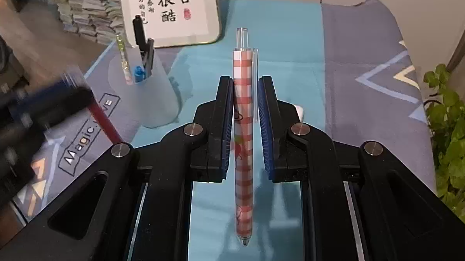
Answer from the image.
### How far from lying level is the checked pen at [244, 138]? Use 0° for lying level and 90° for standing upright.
43°

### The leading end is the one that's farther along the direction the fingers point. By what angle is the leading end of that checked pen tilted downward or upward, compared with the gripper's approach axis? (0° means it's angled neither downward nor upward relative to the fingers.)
upward by 64°

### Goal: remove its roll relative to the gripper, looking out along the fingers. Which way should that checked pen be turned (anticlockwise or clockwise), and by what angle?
0°

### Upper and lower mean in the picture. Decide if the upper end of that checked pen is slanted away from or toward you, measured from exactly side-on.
toward me

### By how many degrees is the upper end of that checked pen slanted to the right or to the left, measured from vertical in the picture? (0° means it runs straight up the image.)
0°

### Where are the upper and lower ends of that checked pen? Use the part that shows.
[245, 28] and [244, 245]

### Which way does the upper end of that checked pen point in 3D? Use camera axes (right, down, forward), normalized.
x=0.00, y=-0.97, z=-0.26

